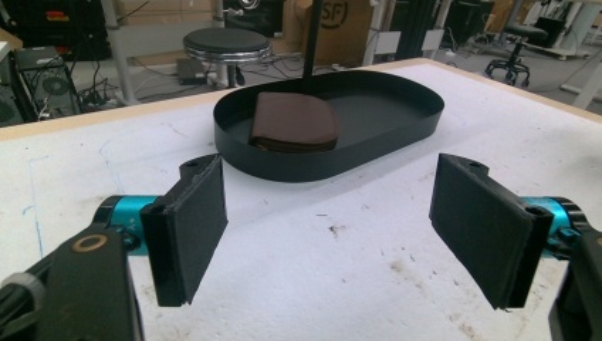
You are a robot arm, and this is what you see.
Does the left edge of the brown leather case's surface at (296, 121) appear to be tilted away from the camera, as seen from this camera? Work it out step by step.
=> Normal (right, down, forward): [0.11, -0.81, -0.58]
Result: no
